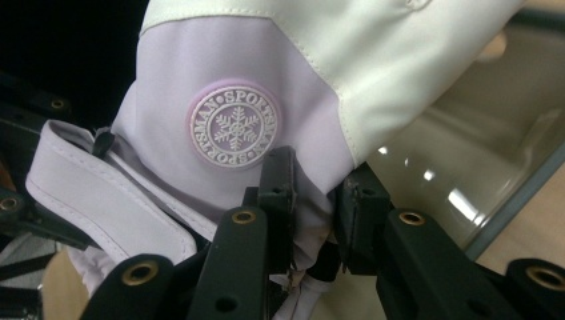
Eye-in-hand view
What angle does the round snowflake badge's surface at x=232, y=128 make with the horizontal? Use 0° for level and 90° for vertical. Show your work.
Normal (right, down, forward): [0.07, 0.45, -0.89]
Up: [-0.35, -0.45, -0.82]
Result: 60 degrees

